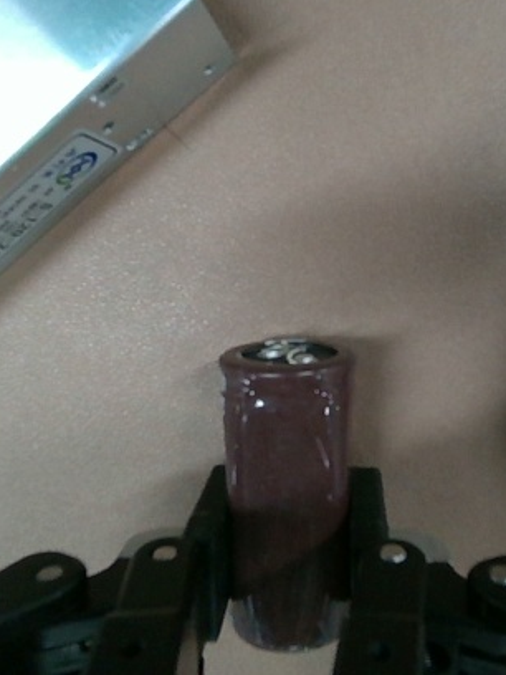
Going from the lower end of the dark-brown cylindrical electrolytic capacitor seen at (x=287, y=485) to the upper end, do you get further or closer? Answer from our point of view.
Closer
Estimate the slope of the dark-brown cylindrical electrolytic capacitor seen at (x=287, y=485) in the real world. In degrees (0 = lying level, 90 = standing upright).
4 degrees
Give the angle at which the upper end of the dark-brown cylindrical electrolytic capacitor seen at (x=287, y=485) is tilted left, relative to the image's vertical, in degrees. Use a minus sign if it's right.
-1
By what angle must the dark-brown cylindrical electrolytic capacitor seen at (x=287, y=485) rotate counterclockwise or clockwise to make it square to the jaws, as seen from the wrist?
Turn it 2 degrees counterclockwise
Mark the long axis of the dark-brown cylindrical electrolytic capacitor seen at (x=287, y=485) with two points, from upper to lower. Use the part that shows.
(x=288, y=339) and (x=285, y=650)
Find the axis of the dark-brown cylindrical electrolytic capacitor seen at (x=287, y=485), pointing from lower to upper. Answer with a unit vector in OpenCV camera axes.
(0.00, -0.99, -0.17)
